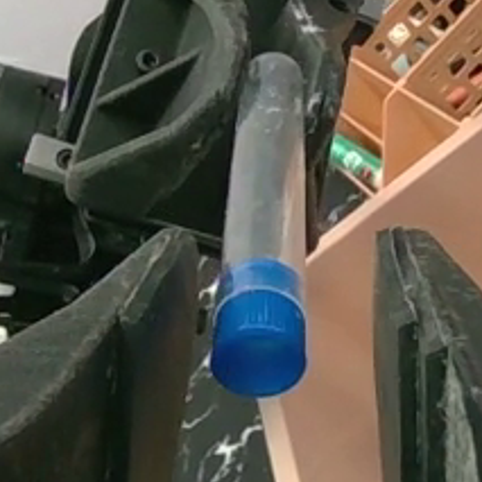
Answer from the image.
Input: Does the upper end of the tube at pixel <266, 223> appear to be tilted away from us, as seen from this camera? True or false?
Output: True.
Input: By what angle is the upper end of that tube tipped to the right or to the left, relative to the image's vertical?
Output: To the right by 3 degrees.
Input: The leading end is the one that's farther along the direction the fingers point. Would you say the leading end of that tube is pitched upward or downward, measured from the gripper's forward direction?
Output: Downward.
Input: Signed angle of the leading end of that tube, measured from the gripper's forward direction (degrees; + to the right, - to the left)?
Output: -1
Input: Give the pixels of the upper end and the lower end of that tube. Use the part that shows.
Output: <274, 52> and <258, 399>
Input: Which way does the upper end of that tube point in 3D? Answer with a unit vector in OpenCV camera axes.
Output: [0.05, -0.61, 0.79]
